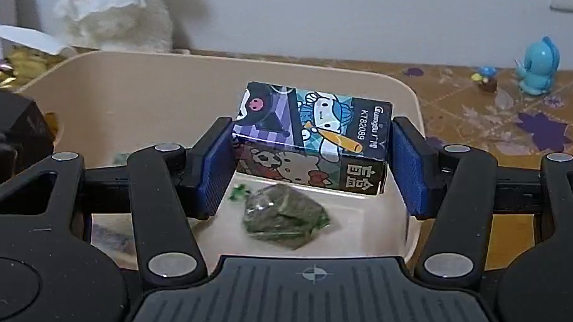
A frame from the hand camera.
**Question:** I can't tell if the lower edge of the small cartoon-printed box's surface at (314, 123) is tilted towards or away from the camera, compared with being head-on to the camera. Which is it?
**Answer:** Towards the camera

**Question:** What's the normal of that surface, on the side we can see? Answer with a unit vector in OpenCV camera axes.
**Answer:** x=-0.02, y=-0.54, z=-0.84

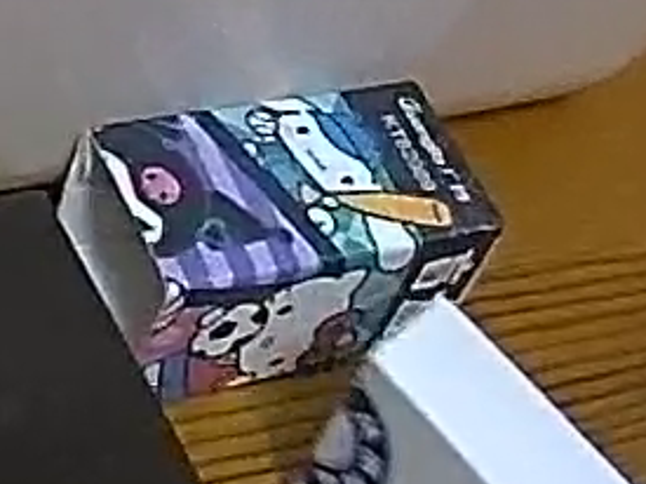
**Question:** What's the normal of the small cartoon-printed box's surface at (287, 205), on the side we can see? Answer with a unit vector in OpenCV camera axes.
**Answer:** x=0.39, y=-0.57, z=-0.72

